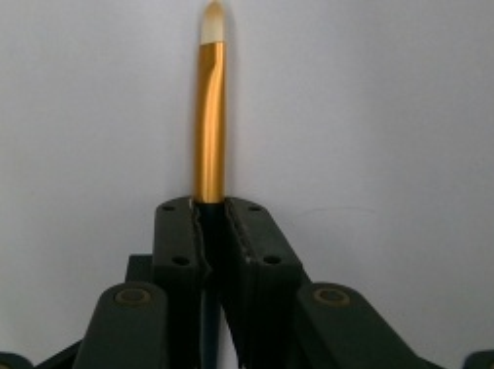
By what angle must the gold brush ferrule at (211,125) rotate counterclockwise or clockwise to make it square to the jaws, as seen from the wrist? 0°.
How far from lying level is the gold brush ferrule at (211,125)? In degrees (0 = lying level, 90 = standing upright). 1°.
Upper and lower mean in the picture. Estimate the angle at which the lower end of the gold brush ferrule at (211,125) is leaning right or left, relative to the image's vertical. Left by 1°.
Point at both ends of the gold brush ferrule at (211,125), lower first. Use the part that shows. (209,202) and (212,42)
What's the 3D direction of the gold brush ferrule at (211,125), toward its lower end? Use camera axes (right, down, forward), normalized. x=-0.03, y=0.99, z=0.11
